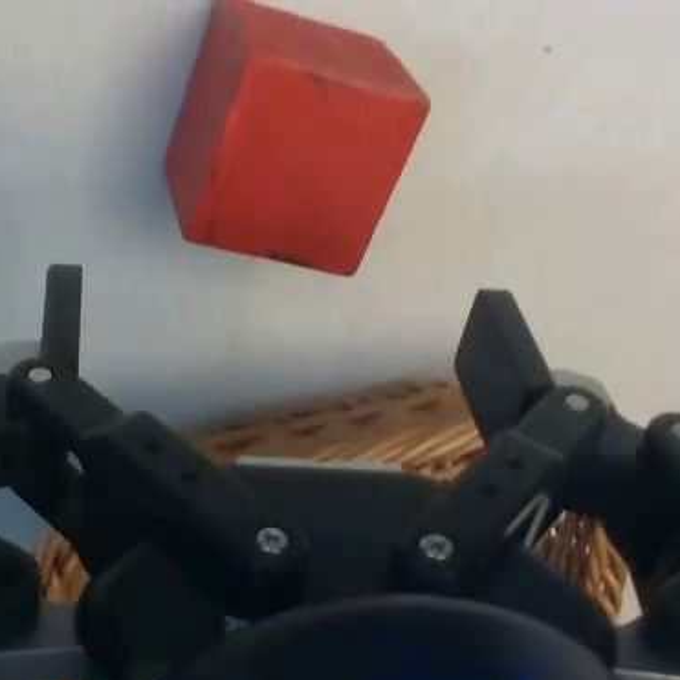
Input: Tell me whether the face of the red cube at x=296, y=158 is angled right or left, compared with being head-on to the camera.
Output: Right.
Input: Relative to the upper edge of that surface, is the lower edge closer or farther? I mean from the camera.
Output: Farther.
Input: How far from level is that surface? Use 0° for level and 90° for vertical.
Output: 3 degrees.
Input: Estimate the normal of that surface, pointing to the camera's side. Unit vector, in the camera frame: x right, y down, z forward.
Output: (0.25, 0.56, -0.79)
